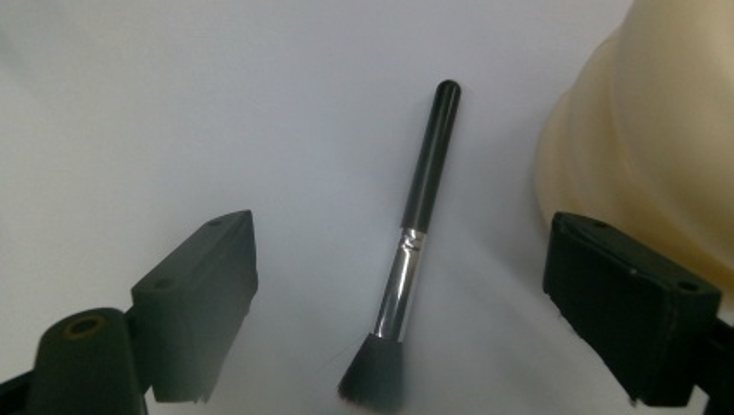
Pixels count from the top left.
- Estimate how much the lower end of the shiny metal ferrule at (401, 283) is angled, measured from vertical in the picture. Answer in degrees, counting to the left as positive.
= 14
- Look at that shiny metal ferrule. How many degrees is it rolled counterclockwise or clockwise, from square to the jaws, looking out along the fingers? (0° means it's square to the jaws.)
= 18° CW
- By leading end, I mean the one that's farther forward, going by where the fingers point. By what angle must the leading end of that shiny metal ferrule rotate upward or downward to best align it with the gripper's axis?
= Turn it 57° down
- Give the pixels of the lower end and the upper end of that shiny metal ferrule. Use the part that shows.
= (386, 339) and (414, 229)
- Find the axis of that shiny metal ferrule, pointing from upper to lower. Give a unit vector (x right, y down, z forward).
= [-0.27, 0.93, -0.25]
